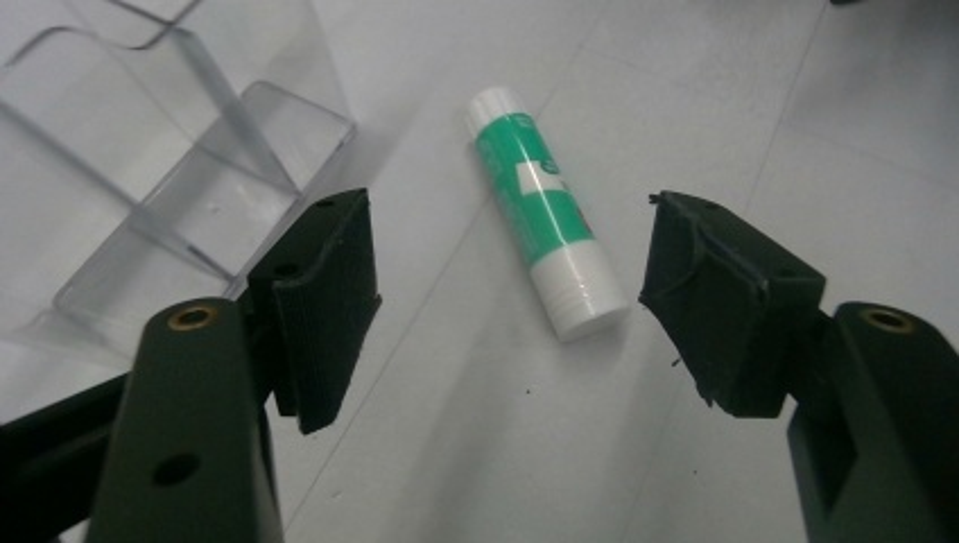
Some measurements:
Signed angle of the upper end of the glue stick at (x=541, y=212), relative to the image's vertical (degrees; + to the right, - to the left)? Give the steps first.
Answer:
Ends: upper (x=481, y=93); lower (x=598, y=328)
Result: -26
